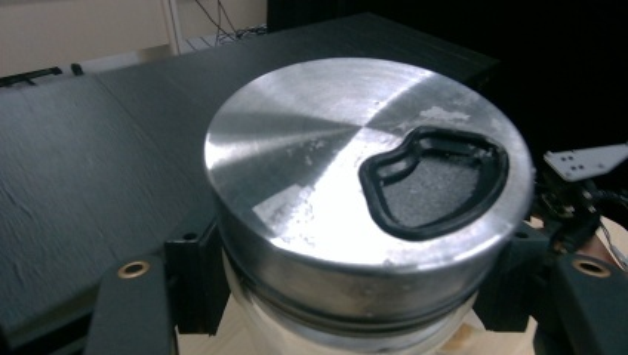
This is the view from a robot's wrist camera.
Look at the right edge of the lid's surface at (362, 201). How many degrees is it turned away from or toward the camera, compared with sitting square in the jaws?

away by 1 deg

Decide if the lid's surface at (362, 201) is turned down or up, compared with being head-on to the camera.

up

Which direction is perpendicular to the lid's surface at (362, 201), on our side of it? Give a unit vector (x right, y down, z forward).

x=0.01, y=-0.64, z=-0.77

